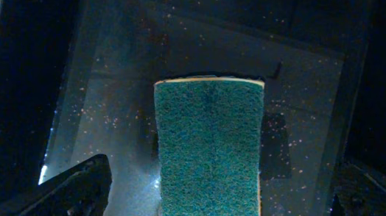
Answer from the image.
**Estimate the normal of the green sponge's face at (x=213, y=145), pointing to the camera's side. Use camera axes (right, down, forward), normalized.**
[-0.08, 0.12, -0.99]

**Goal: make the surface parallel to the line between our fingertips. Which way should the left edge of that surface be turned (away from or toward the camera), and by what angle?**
Turn it away from the camera by 2 degrees.

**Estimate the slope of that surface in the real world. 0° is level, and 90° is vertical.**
1 degree.

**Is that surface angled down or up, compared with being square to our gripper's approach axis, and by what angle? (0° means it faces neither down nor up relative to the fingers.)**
Up by 25 degrees.

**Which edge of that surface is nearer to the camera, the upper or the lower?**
Upper.

